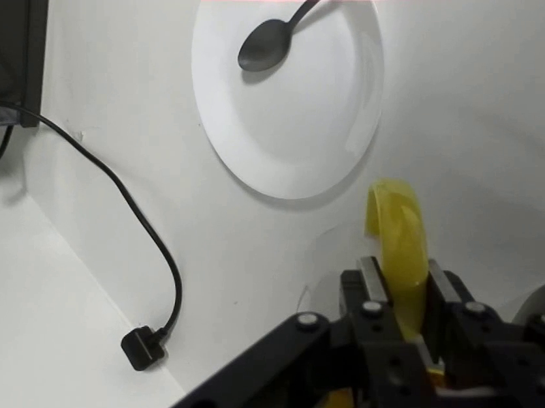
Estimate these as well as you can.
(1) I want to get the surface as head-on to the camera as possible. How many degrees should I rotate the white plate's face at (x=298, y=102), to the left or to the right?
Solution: Turn it right by 37°
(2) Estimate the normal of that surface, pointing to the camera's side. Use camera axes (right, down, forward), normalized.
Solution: [-0.64, 0.23, -0.73]
